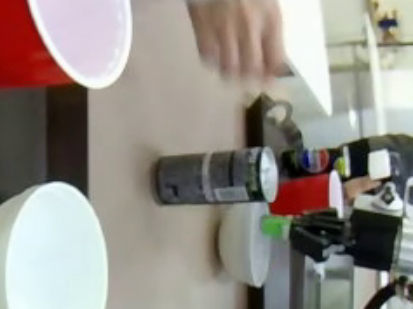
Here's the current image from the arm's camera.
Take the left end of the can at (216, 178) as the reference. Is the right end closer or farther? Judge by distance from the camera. Closer.
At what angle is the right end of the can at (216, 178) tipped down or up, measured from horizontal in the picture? 5 deg up.
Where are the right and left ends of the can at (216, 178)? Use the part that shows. (278, 174) and (154, 183)
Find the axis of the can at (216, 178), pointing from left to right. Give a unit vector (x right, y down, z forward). (0.92, -0.10, -0.37)
